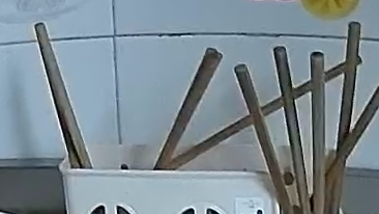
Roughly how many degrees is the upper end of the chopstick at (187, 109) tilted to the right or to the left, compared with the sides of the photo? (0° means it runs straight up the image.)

right by 26 degrees

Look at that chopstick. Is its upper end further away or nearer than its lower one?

nearer

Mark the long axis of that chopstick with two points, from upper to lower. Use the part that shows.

(216, 49) and (158, 170)

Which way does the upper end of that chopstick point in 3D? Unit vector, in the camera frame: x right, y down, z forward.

[0.39, -0.83, -0.40]

